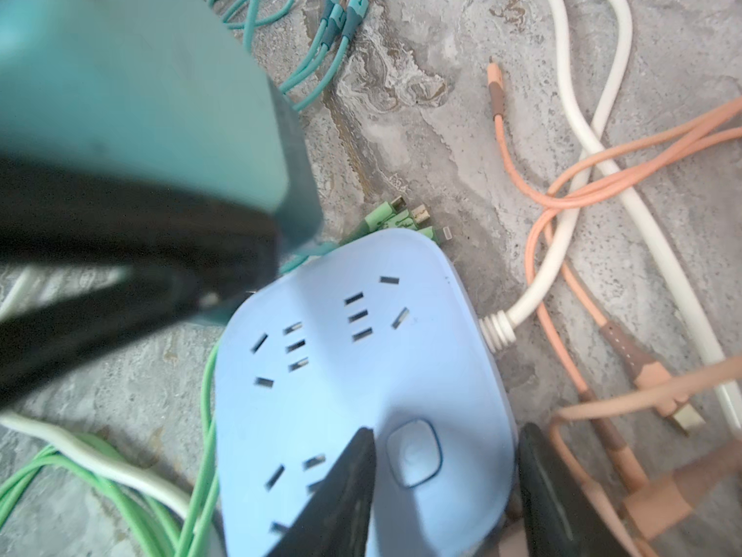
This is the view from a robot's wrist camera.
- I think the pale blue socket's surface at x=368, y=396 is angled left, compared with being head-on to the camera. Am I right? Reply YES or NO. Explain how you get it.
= Normal (right, down, forward): (-0.43, -0.28, -0.86)
Result: YES
